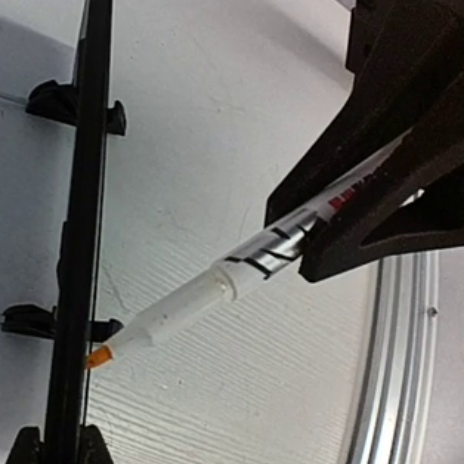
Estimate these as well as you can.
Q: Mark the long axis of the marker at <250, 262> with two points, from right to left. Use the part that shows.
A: <402, 142> and <88, 368>
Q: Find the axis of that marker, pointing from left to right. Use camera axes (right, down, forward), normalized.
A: (0.78, -0.52, 0.35)
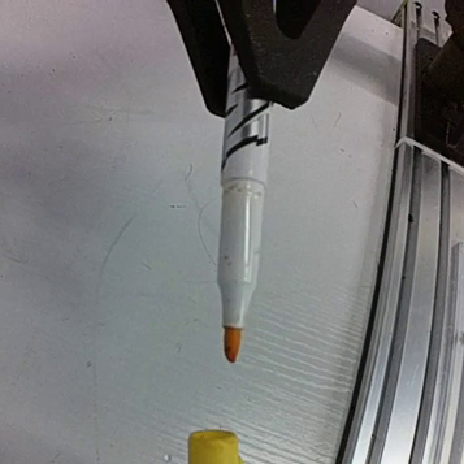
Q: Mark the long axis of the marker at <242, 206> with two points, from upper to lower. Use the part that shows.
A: <248, 50> and <234, 362>
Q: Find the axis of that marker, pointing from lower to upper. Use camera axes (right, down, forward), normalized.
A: (0.05, -0.98, 0.19)
